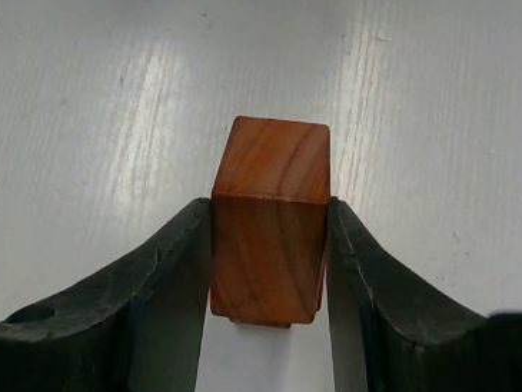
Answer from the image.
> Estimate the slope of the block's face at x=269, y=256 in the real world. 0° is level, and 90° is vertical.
44°
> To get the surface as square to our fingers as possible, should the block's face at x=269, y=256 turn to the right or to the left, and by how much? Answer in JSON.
{"turn": "right", "degrees": 1}
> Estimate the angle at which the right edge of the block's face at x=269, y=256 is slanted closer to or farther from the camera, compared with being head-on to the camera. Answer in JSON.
{"direction": "closer", "degrees": 4}
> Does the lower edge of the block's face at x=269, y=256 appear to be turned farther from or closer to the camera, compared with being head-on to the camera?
farther
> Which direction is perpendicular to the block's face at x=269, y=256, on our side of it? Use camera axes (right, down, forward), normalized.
(-0.07, 0.54, -0.84)
